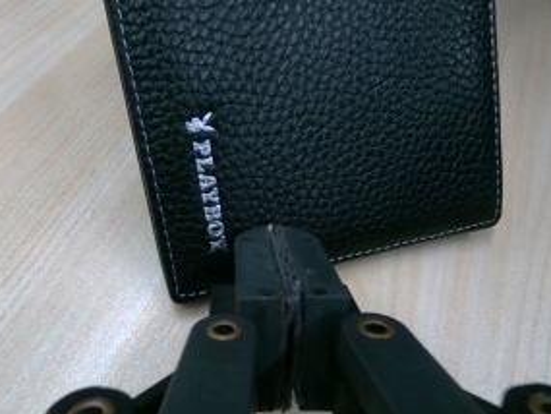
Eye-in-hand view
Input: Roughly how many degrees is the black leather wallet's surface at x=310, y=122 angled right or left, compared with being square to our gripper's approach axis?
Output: 12 degrees right.
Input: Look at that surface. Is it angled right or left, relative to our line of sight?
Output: Right.
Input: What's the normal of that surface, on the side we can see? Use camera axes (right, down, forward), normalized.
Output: x=0.28, y=0.13, z=-0.95
